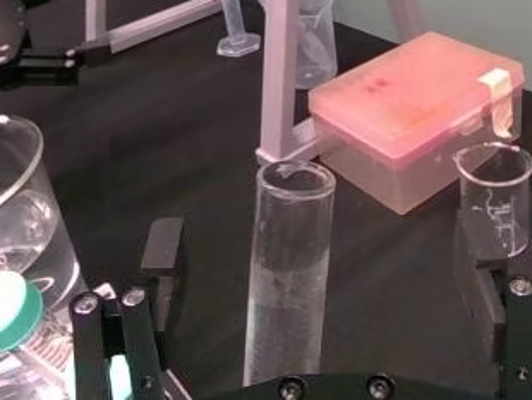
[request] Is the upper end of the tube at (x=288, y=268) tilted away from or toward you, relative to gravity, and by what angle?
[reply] 7 degrees away from me.
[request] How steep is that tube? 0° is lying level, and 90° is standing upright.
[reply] 74 degrees.
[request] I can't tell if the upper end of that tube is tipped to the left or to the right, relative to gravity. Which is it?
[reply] To the right.
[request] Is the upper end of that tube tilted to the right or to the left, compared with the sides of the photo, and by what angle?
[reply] 5 degrees to the right.
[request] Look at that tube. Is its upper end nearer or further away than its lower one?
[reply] Nearer.
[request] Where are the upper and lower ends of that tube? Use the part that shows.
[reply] (x=298, y=160) and (x=278, y=389)
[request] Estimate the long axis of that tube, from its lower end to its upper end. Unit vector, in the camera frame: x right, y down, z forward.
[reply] x=0.07, y=-0.87, z=-0.50
